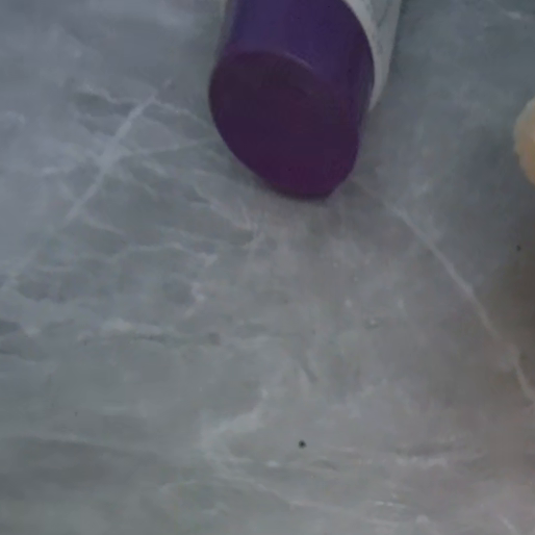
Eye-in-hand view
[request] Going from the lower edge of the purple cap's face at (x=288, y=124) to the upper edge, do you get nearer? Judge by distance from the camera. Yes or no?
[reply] Yes
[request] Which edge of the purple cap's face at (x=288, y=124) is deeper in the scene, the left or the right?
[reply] The left edge
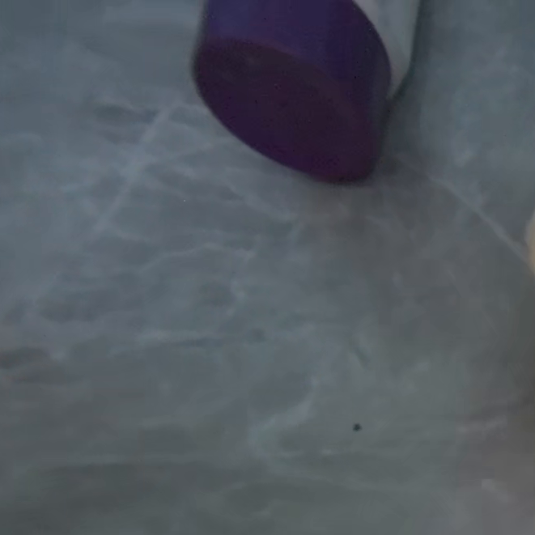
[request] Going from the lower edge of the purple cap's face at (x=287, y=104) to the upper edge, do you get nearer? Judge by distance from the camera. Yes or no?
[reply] Yes
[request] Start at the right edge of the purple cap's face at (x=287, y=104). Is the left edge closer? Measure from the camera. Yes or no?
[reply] No
